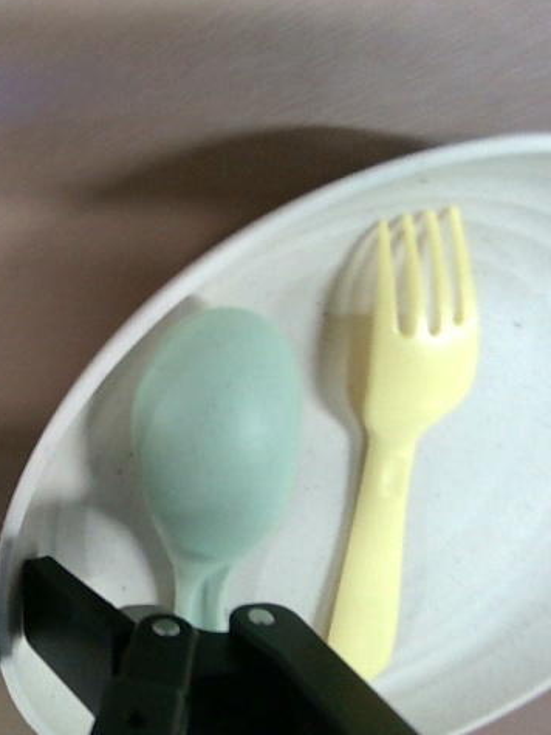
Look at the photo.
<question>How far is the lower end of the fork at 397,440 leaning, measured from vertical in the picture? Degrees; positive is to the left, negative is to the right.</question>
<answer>12</answer>
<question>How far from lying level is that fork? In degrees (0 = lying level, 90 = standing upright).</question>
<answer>2 degrees</answer>
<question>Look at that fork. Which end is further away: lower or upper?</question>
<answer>lower</answer>
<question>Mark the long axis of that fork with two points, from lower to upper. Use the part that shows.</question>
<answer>348,671 and 445,207</answer>
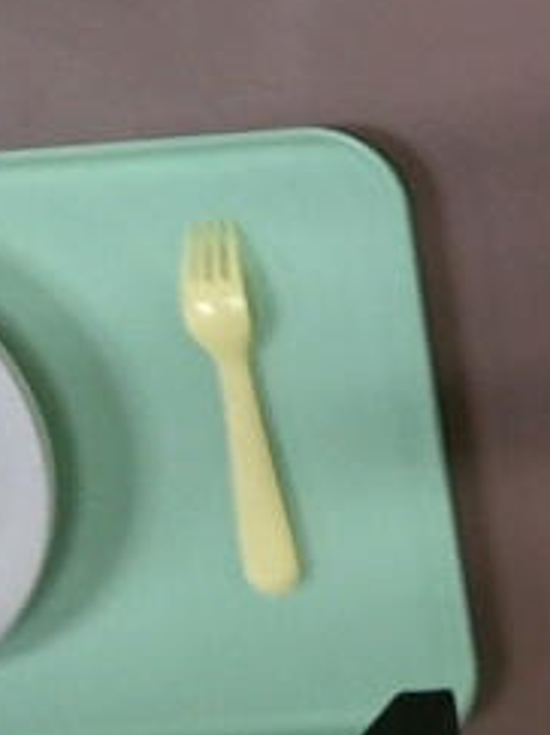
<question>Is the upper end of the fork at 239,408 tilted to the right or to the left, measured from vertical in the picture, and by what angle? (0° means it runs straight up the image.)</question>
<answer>12 degrees left</answer>
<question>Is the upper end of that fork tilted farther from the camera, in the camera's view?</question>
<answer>no</answer>
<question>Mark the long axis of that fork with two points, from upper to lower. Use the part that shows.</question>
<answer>202,222 and 278,594</answer>
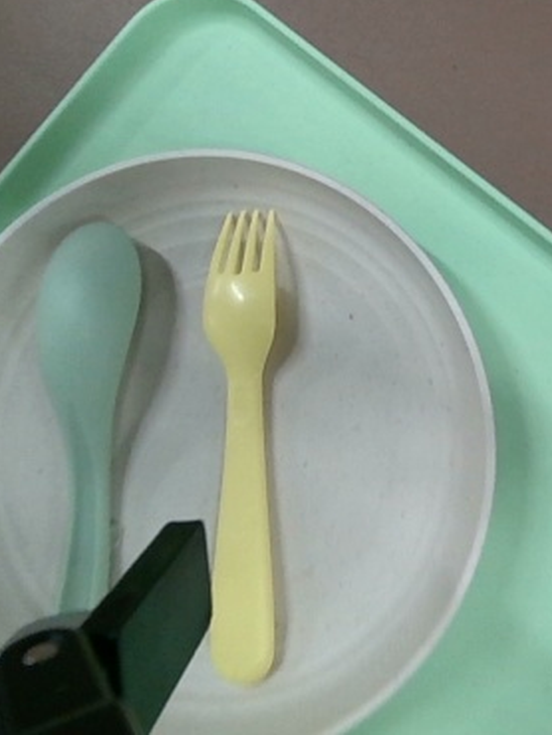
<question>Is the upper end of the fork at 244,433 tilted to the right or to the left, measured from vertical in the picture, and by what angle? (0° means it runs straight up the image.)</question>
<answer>0 degrees</answer>
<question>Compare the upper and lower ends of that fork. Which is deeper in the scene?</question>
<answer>lower</answer>
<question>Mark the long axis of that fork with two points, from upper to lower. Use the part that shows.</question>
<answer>244,210 and 245,682</answer>
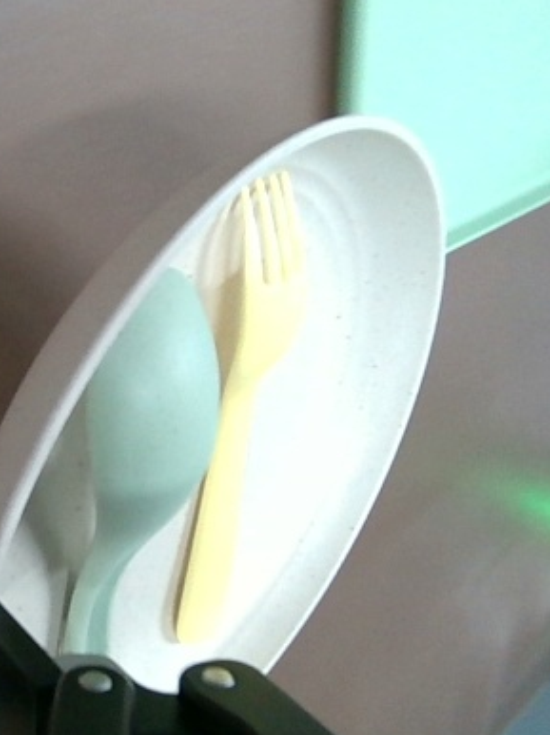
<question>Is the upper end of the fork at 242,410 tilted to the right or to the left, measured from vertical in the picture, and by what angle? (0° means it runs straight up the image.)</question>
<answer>13 degrees right</answer>
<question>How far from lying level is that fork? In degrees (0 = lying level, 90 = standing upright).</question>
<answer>6 degrees</answer>
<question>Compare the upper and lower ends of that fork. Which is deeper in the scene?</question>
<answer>lower</answer>
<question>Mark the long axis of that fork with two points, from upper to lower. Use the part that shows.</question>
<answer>295,173 and 188,644</answer>
